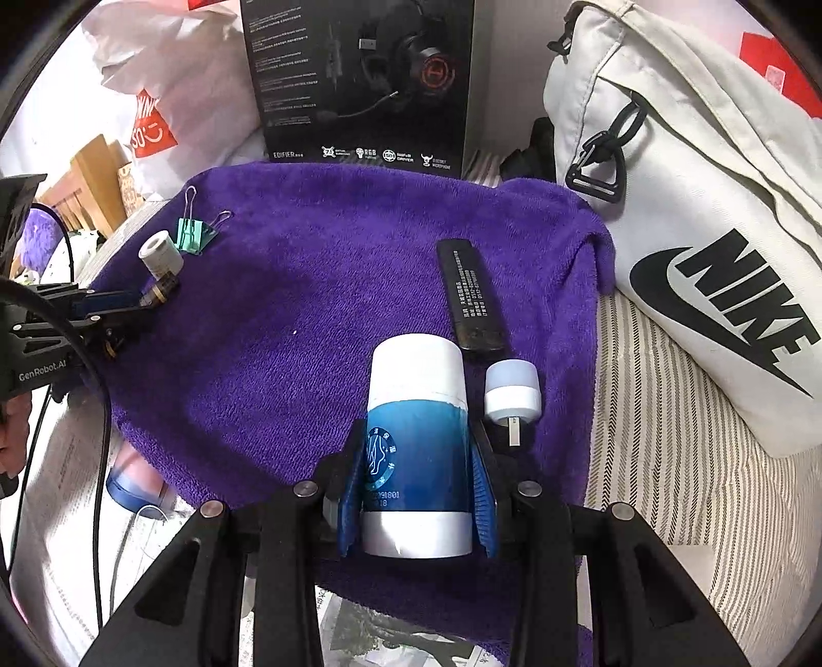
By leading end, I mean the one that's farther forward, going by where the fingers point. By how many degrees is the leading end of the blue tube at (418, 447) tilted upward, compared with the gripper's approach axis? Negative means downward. 41
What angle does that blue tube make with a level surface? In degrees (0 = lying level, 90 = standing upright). 2°.
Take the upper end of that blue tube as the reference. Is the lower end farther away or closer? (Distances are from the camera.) Closer.
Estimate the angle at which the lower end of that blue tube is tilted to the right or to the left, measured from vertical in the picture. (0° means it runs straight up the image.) 1° right.
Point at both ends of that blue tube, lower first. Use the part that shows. (420, 559) and (416, 333)
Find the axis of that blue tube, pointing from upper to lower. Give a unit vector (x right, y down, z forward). [0.00, 0.80, -0.60]
